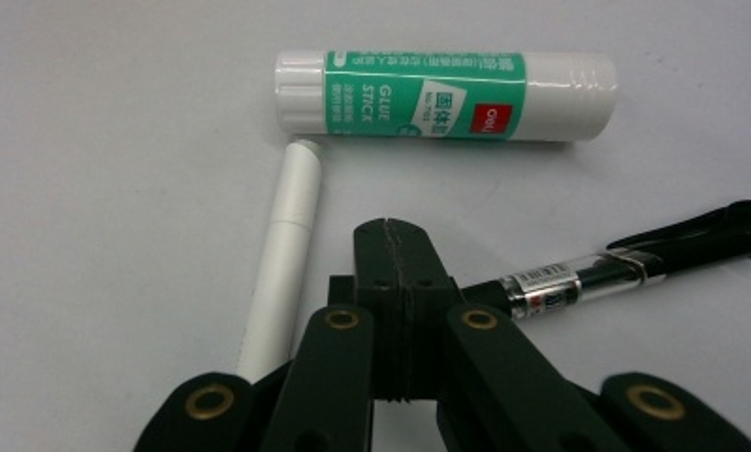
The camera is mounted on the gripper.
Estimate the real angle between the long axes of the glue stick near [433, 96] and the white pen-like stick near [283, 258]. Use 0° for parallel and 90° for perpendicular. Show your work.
Ends: right [614, 101]; left [275, 92]
Axis, left to right (right, down, forward): [1.00, 0.04, 0.01]
Other ends: upper [308, 141]; lower [257, 382]
Other axis, lower to upper: [0.13, -0.93, 0.35]
Result: 85 degrees

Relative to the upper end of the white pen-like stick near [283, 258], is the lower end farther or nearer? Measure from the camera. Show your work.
Ends: lower [257, 382]; upper [308, 141]
Axis, upper to lower (right, down, forward): [-0.13, 0.93, -0.35]
Result: Nearer

